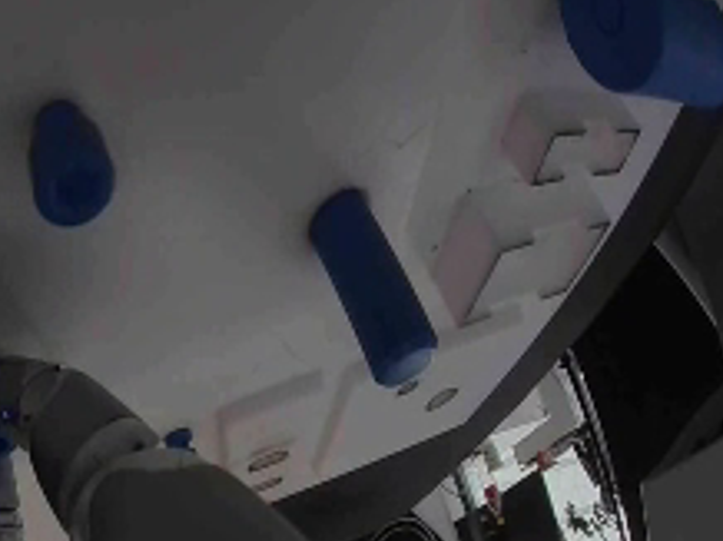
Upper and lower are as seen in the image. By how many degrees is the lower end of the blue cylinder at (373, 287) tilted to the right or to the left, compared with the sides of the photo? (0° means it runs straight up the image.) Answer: 27 deg to the right
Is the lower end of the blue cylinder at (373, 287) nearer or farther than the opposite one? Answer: nearer
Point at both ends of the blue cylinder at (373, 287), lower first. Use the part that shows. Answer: (416, 376) and (325, 201)
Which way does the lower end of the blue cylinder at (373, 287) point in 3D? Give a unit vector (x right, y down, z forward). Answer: (0.49, 0.73, -0.47)
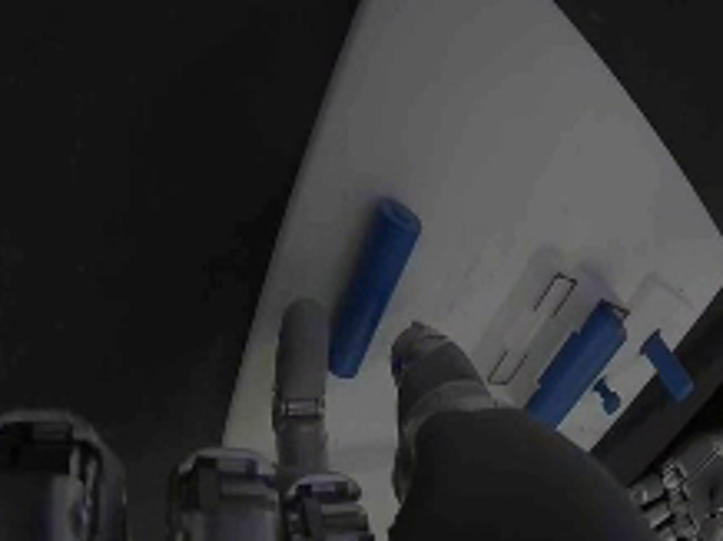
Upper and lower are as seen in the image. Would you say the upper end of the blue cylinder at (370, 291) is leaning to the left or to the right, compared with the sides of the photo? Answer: to the right
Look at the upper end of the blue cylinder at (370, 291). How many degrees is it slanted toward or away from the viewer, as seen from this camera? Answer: 28 deg toward the viewer
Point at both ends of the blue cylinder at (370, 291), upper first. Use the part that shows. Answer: (404, 208) and (336, 374)
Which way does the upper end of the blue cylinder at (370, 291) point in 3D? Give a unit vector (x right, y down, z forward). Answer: (0.39, -0.81, -0.43)
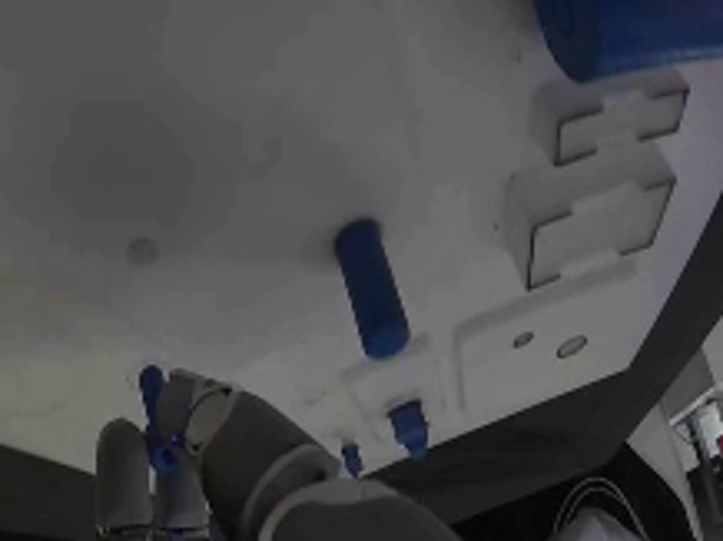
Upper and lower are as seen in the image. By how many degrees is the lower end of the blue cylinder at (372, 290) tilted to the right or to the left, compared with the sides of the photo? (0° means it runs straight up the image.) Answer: 17 deg to the right
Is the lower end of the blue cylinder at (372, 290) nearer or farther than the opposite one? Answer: nearer
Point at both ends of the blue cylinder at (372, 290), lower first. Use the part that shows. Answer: (392, 355) and (351, 224)
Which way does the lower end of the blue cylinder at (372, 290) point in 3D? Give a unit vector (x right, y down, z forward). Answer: (0.30, 0.78, -0.55)
